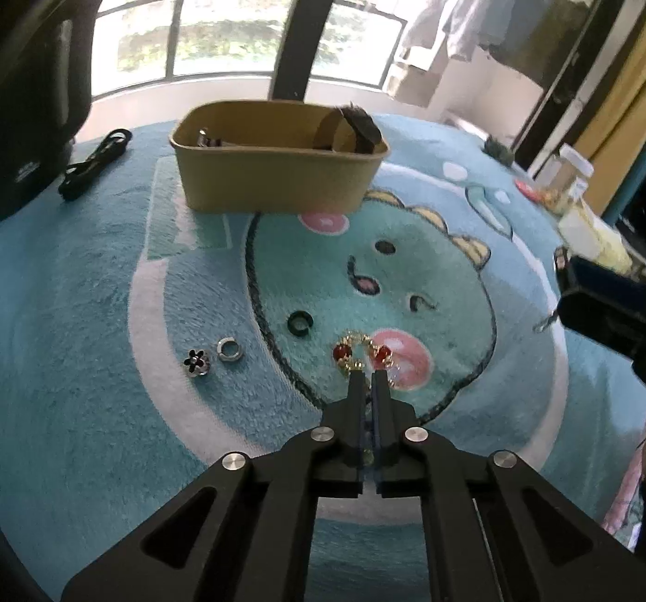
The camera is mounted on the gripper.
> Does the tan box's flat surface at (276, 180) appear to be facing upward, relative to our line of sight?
No.
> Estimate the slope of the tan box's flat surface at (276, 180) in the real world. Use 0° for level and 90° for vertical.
83°.
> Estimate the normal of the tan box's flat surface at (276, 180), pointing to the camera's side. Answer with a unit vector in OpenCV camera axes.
[0.14, 0.88, -0.46]
